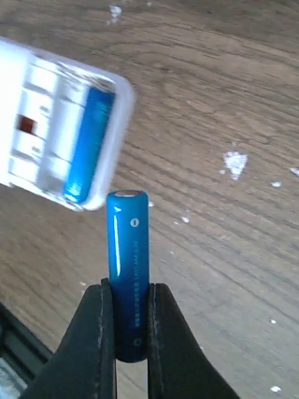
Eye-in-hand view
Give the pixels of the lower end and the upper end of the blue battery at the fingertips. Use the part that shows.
(133,362) and (123,190)
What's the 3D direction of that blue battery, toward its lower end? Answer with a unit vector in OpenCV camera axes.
(0.05, 0.98, 0.19)
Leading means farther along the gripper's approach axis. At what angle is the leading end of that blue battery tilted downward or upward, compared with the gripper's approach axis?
72 degrees up
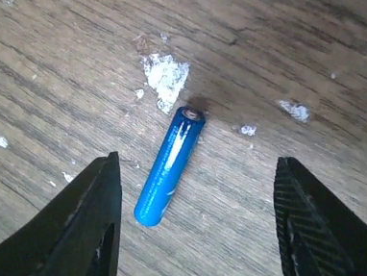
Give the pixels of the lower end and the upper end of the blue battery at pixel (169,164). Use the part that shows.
(143,224) and (193,109)
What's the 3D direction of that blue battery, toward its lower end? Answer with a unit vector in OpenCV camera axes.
(-0.36, 0.81, 0.47)
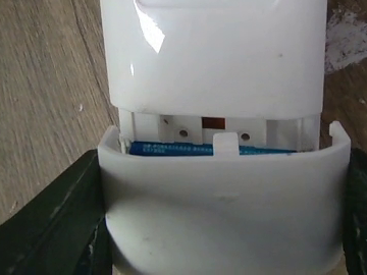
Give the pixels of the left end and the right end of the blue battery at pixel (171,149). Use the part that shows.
(129,148) and (212,150)
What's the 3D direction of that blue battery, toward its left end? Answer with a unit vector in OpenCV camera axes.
(-0.98, -0.03, 0.21)
